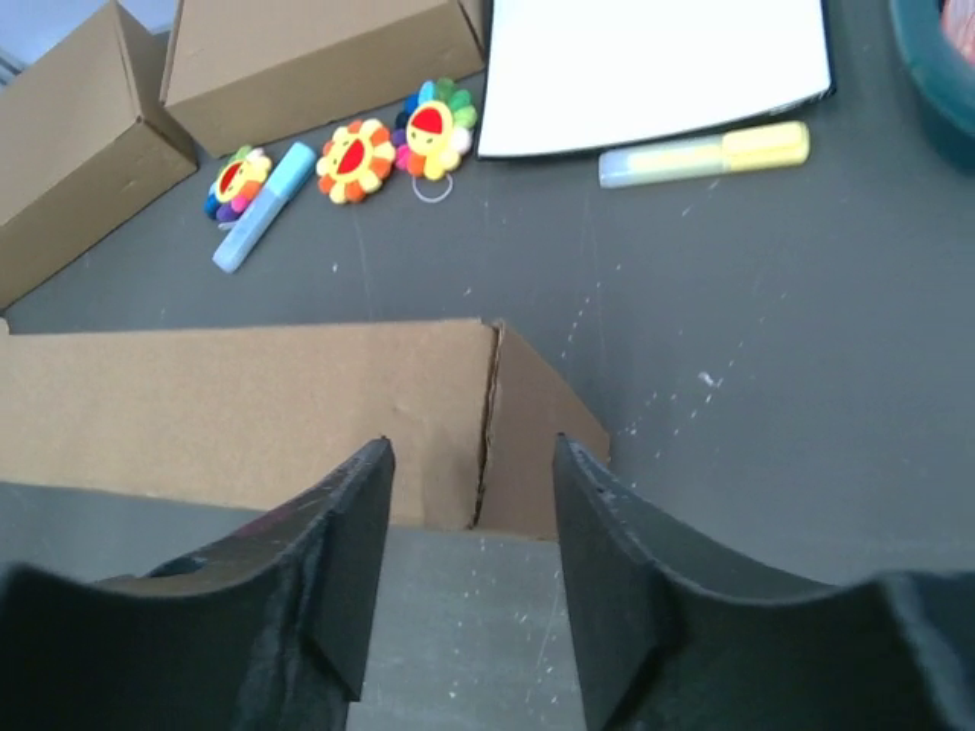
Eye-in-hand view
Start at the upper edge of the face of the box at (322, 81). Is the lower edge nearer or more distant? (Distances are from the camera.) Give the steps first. Normal (right, down, forward): (-0.02, 0.90, -0.44)
Result: More distant
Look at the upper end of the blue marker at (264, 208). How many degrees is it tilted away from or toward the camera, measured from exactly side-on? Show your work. Ends: upper (309, 147); lower (220, 268)
Axis, lower to upper (right, down, forward): (0.60, -0.80, 0.00)
Result: Toward by 1 deg
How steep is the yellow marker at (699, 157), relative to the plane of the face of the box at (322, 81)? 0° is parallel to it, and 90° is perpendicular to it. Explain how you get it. Ends: left (599, 172); right (809, 142)
Axis, right to left (right, down, forward): (-0.91, 0.01, 0.42)
Other normal: (-0.02, 0.90, -0.44)
Result: 9 deg
